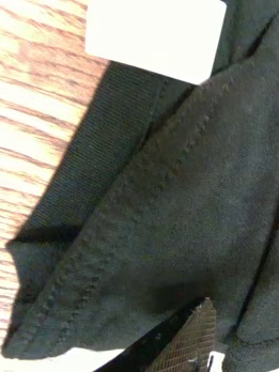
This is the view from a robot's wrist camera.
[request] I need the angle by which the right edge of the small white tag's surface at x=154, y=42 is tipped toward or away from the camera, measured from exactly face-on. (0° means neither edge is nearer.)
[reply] toward the camera by 7 deg
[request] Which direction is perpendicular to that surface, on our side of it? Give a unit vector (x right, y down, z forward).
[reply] (-0.16, 0.33, -0.93)
